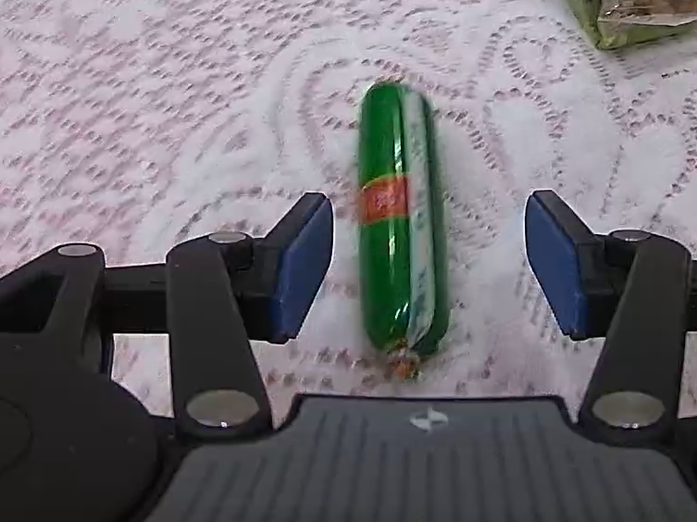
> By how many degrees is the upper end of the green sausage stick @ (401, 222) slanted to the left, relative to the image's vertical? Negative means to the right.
3
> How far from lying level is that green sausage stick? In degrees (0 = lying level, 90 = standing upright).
1°
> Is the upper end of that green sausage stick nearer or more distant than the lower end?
more distant
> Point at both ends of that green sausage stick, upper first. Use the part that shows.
(395, 80) and (409, 363)
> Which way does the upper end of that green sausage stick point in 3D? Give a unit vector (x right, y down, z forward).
(0.00, -0.89, 0.45)
